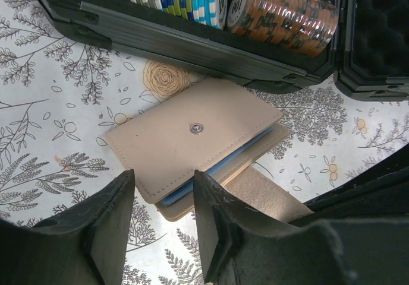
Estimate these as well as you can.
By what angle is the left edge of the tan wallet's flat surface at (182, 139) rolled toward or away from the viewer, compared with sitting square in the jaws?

7° away

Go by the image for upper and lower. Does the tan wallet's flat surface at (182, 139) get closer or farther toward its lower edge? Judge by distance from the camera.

closer

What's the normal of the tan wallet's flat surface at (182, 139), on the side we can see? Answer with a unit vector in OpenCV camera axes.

x=-0.02, y=-0.63, z=-0.78

